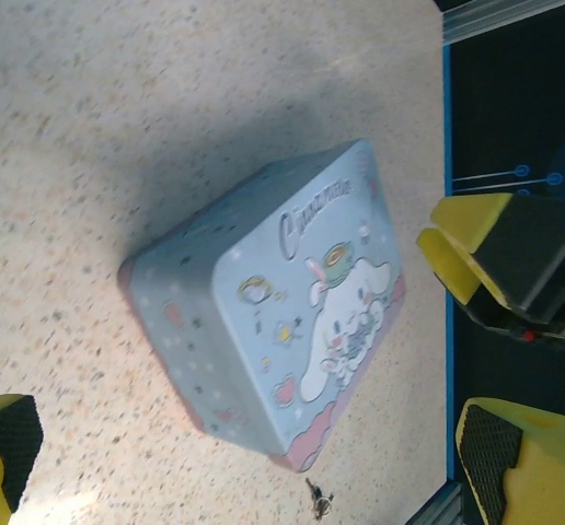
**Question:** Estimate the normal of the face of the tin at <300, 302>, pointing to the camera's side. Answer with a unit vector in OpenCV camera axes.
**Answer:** (0.80, -0.01, -0.60)

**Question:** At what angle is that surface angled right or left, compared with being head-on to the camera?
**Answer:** 55 degrees right

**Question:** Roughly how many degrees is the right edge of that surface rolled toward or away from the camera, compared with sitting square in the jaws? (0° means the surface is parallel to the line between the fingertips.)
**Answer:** 48 degrees away from the camera

